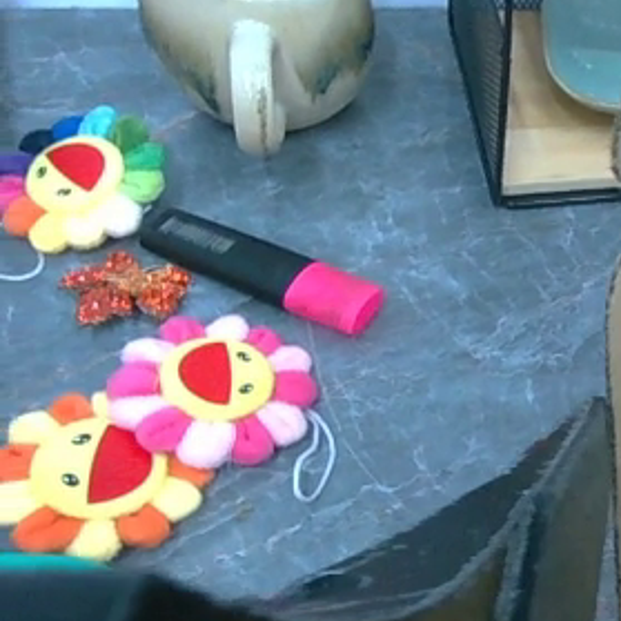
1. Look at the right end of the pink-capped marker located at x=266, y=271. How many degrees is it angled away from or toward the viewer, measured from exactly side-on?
31 deg toward.
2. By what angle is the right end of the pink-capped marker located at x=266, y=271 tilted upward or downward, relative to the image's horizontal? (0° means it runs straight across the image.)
22 deg down.
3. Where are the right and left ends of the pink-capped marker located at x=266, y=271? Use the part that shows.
x=377, y=315 and x=143, y=221
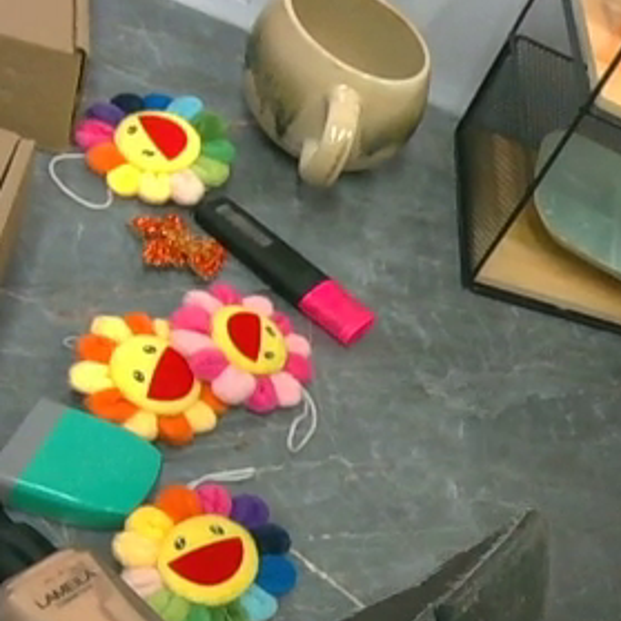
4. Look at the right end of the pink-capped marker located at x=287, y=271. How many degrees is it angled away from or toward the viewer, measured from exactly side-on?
19 deg toward.
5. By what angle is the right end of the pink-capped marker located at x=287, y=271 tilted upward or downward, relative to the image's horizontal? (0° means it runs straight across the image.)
39 deg down.
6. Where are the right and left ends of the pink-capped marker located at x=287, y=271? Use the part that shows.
x=364, y=335 and x=202, y=202
